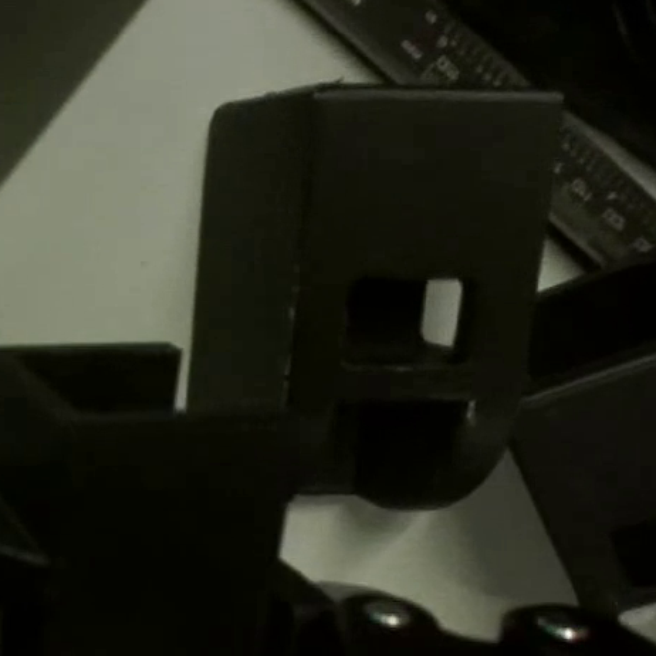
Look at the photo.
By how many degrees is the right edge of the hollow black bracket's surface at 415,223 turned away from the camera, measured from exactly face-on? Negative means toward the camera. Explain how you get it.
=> Normal (right, down, forward): [0.47, 0.16, -0.87]
Result: 32
